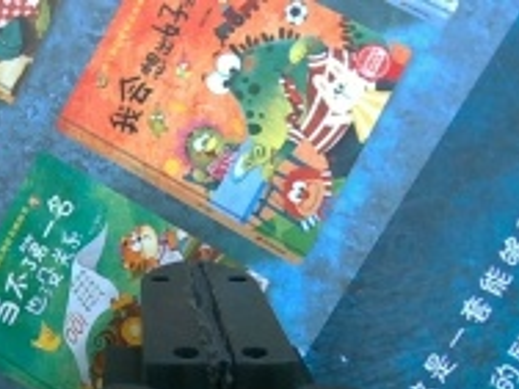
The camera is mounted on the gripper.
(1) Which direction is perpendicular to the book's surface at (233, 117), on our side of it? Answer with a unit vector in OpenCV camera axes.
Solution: [0.04, -0.23, -0.97]
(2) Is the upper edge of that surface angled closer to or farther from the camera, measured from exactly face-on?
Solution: farther from the camera
